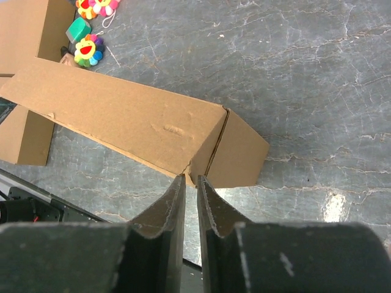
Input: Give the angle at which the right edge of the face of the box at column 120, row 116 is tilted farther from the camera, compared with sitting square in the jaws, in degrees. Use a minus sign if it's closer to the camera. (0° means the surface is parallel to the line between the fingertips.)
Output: -14
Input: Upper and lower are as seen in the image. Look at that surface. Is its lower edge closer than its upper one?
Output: Yes.
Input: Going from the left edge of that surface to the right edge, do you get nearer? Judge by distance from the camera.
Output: Yes.
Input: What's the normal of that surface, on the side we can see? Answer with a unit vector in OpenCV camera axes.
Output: x=-0.24, y=-0.52, z=-0.82
